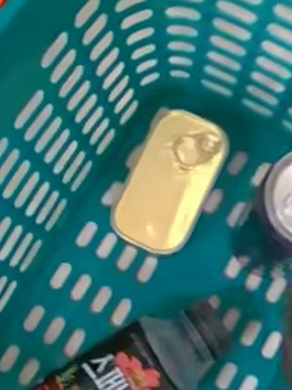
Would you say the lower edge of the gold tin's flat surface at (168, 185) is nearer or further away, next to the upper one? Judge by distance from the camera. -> nearer
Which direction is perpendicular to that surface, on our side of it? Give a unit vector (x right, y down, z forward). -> [0.00, -0.22, -0.97]
